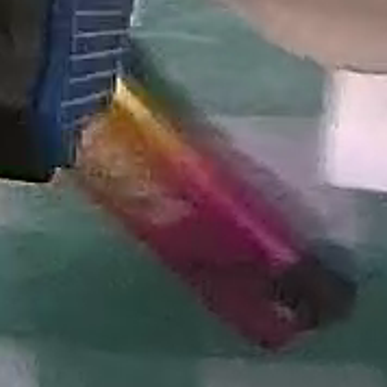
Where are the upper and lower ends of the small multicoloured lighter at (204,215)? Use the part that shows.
(89,93) and (324,332)

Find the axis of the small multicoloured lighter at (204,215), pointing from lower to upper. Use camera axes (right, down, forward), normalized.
[-0.64, -0.73, -0.22]

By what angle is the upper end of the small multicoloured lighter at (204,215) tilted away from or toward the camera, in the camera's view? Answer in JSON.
{"direction": "toward", "degrees": 14}

